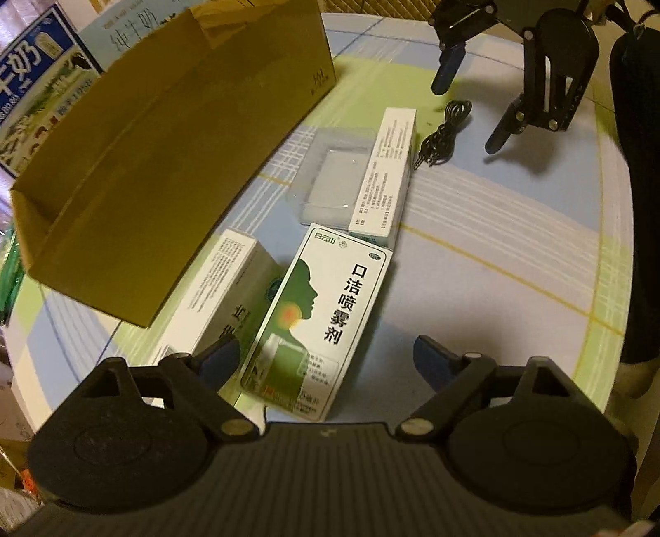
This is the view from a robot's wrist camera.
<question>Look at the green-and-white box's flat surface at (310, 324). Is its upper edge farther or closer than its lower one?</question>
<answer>farther</answer>
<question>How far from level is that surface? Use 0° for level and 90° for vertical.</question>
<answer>11 deg</answer>
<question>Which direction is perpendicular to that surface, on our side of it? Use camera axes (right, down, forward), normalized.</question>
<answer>[-0.03, -0.35, -0.94]</answer>
